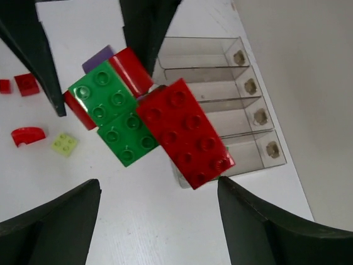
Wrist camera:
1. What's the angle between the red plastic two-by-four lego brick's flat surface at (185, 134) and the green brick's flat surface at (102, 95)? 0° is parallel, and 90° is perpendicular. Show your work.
Normal (right, down, forward): [0.10, 0.17, -0.98]
Other normal: [0.13, 0.14, -0.98]
Result: 3 degrees.
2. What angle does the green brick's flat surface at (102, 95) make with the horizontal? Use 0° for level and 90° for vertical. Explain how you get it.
Normal (right, down, forward): [0.13, 0.14, -0.98]
Up: [0.37, -0.35, -0.86]
Result: 32 degrees.
